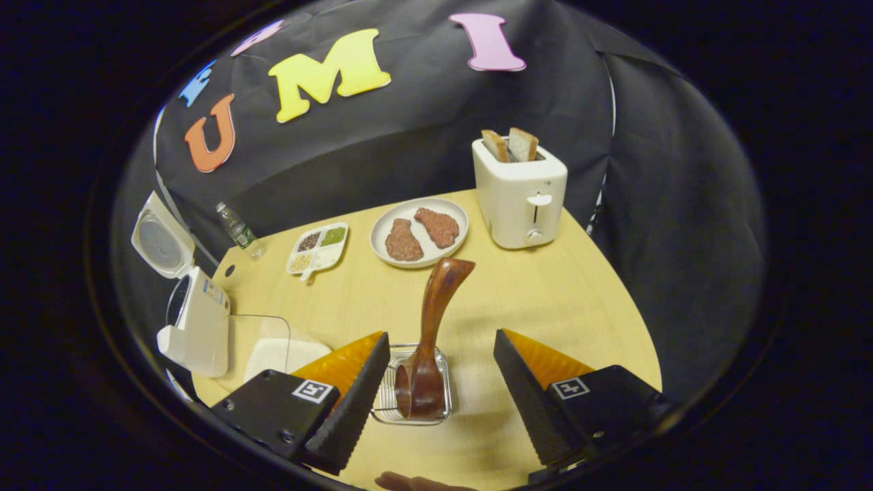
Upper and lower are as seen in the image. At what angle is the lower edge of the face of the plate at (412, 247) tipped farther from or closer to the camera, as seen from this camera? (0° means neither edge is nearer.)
closer to the camera by 43 deg
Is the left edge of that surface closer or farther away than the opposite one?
farther away
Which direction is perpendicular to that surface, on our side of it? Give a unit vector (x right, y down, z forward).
[-0.18, -0.66, -0.73]
